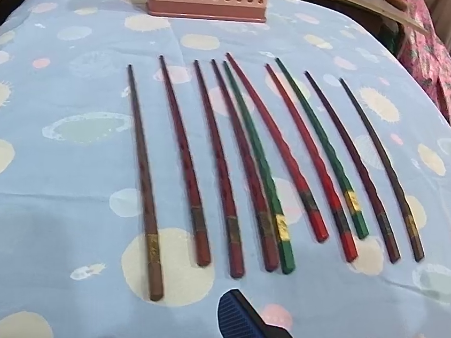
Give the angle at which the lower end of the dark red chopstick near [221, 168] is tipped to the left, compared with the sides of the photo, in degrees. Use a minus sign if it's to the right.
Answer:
-11
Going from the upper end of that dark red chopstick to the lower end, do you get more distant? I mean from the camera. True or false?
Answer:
false
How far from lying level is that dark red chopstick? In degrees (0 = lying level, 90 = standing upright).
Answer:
1 deg
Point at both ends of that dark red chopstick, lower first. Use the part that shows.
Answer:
[238, 278] and [194, 60]
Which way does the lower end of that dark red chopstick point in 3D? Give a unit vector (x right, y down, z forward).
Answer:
(0.15, 0.73, -0.67)
